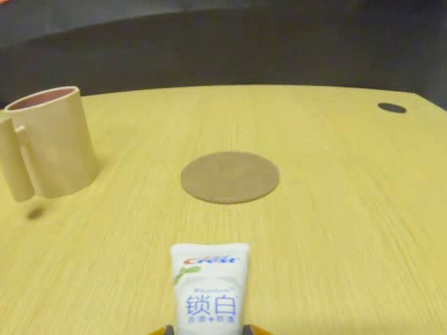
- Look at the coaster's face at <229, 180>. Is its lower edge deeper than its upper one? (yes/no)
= no
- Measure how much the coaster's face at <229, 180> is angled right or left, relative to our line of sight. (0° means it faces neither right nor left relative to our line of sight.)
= left by 2 degrees
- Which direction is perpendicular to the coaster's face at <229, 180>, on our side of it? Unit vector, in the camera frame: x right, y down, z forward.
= x=-0.04, y=-0.86, z=-0.51
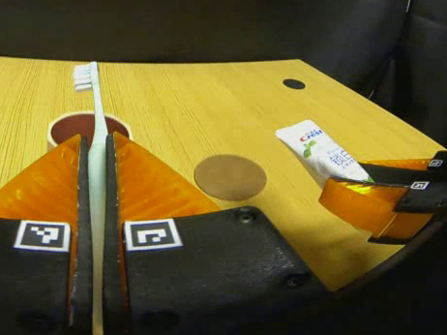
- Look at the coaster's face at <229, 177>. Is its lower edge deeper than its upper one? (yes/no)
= no
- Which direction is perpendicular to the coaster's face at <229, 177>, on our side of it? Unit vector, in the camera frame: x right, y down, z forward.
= x=0.28, y=-0.68, z=-0.68
